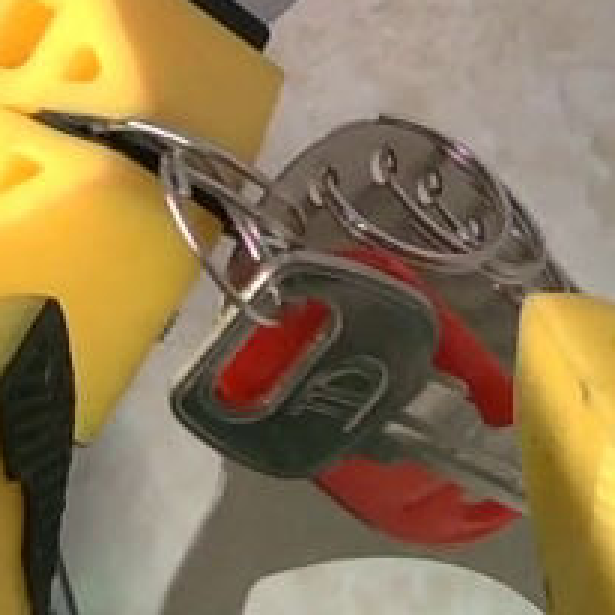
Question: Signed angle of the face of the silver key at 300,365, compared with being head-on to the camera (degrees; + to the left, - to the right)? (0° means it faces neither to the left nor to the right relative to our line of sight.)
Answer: 1

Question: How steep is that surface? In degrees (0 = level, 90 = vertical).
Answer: 86°

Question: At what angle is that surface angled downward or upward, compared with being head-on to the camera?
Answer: 48° downward

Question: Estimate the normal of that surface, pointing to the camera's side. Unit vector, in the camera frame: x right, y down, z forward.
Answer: (0.00, 0.72, -0.70)

